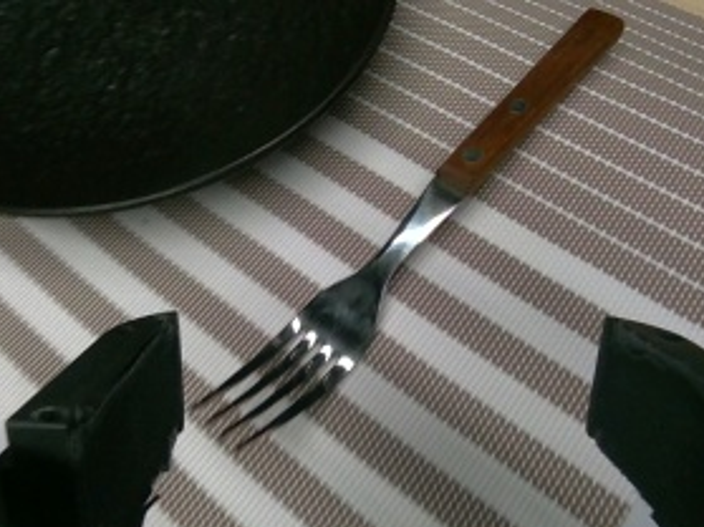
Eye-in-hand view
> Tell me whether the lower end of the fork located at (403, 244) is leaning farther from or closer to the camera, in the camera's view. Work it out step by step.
Ends: lower (231, 444); upper (605, 8)
Axis, upper to lower (right, down, forward): [-0.64, 0.73, -0.25]
Result: Closer
